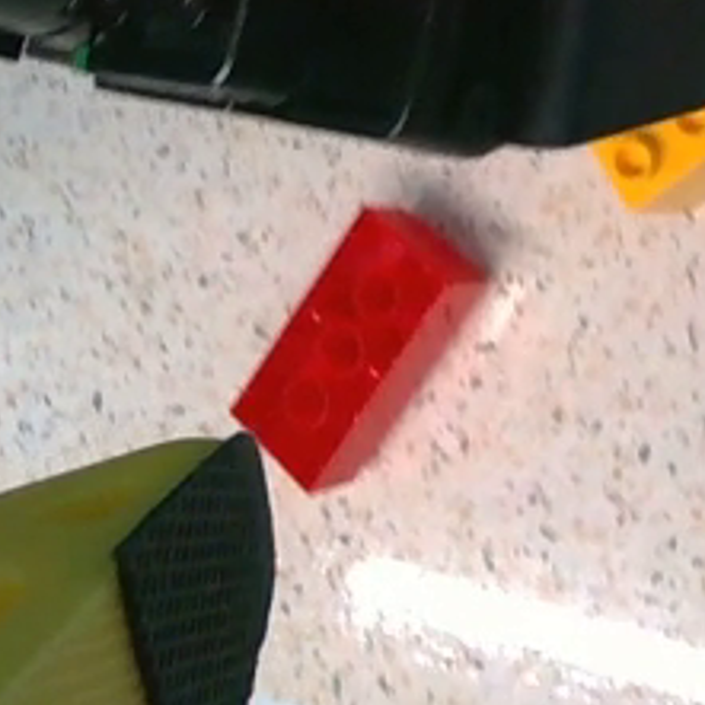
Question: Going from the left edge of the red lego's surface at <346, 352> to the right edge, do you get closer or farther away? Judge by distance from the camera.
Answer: Closer

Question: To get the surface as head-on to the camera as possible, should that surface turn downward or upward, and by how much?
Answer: Turn it up by 5 degrees

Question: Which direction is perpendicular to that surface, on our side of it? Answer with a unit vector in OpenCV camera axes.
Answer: x=-0.53, y=0.07, z=-0.84

